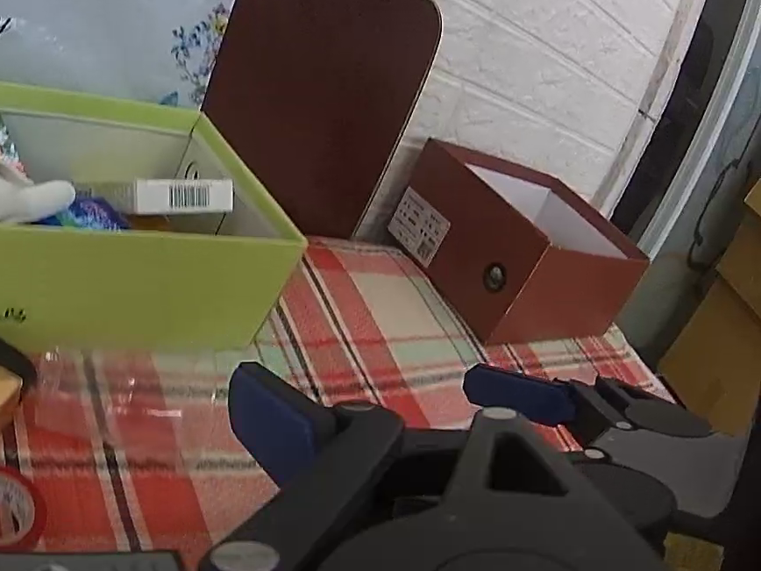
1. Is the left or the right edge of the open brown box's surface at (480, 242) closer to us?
right
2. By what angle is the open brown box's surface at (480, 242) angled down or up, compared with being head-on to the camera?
up by 4 deg
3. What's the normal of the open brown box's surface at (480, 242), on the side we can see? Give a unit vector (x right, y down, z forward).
[-0.69, -0.03, -0.72]
